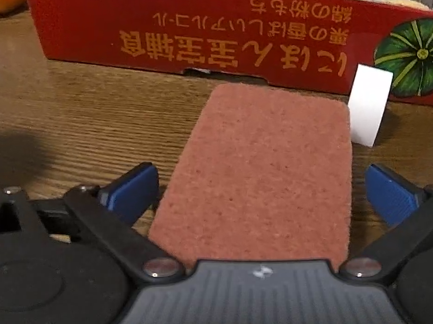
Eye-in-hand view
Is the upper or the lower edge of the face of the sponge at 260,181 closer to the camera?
the lower edge
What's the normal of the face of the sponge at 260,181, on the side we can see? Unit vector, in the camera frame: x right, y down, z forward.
(-0.06, -0.64, -0.77)
